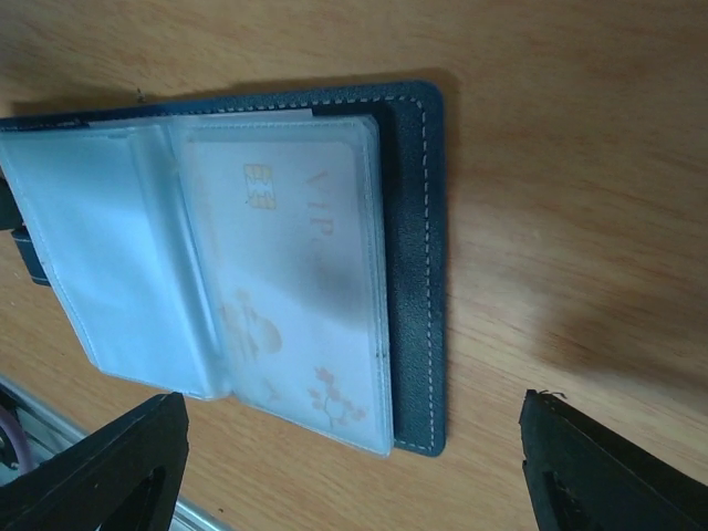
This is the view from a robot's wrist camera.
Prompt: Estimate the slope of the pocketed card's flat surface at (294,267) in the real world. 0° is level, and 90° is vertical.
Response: 3°.

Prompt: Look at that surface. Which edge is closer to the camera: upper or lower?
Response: Upper.

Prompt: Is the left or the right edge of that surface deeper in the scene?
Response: Left.

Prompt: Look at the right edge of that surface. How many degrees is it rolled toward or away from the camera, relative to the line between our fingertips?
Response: 27° toward.

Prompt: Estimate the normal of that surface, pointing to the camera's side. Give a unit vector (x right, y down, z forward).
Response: x=-0.46, y=0.39, z=-0.80

